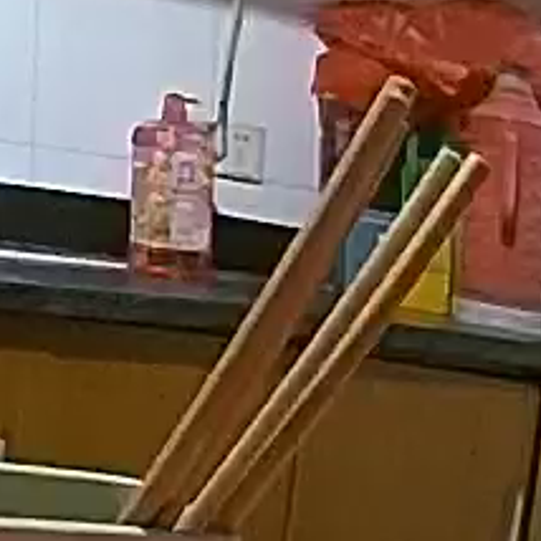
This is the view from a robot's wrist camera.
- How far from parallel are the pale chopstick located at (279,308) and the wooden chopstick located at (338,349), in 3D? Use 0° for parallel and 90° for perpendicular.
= 5 degrees
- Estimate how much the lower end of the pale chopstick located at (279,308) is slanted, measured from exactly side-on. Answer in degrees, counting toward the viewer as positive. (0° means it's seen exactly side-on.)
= 0
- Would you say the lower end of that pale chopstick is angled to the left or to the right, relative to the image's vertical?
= Left
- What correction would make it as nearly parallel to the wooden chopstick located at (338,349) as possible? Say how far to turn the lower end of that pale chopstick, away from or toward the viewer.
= Turn it toward the viewer by 2 degrees
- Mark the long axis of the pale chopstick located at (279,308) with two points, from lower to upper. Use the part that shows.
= (140,531) and (406,82)
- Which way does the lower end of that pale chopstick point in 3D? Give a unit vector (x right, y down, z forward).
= x=-0.54, y=0.84, z=-0.02
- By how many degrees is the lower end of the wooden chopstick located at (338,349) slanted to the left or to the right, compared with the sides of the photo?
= Left by 36 degrees
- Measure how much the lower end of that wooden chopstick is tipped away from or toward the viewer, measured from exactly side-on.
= Toward by 2 degrees
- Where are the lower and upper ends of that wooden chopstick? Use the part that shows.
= (193,540) and (475,155)
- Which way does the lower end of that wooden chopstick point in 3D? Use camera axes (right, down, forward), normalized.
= x=-0.61, y=0.79, z=-0.05
